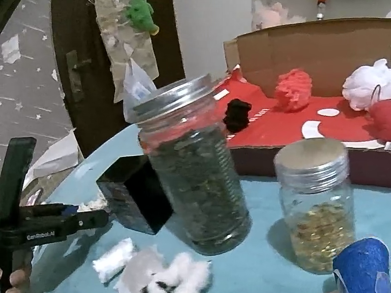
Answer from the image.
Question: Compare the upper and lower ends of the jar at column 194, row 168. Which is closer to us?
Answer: Upper.

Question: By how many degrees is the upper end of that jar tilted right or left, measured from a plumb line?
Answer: Right by 1 deg.

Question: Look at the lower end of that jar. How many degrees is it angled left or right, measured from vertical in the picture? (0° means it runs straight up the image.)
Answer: Right by 20 deg.

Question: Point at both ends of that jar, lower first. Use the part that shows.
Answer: column 229, row 250 and column 169, row 84

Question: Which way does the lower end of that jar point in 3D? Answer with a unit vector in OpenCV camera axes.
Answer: (0.34, 0.89, 0.31)

